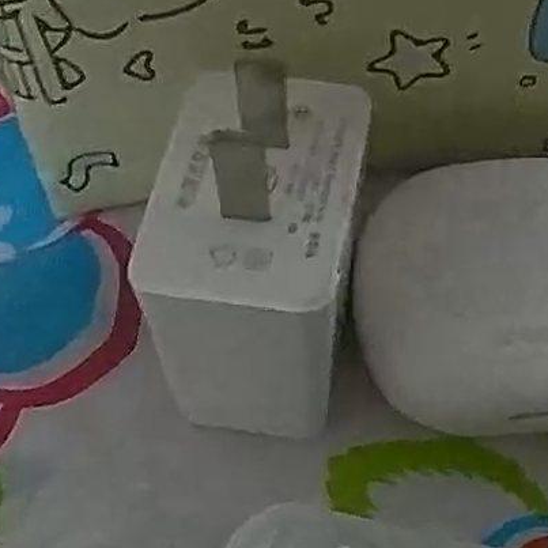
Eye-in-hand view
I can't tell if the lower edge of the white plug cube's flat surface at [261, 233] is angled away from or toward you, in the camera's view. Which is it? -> Toward
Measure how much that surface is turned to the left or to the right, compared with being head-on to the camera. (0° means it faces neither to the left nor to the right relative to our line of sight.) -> 2 degrees left
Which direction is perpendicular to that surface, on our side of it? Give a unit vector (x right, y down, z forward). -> x=-0.01, y=-0.52, z=-0.85
